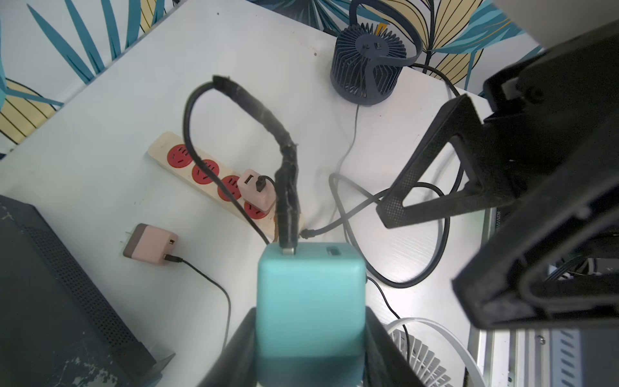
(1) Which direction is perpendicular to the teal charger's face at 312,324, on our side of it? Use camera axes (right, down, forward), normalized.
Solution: [0.05, 0.01, -1.00]
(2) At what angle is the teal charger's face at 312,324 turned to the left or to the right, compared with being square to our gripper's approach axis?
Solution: To the right by 3°.
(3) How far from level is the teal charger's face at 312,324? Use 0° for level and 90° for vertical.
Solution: 23°.
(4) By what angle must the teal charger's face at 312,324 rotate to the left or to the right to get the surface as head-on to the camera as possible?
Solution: Turn it to the left by 4°.
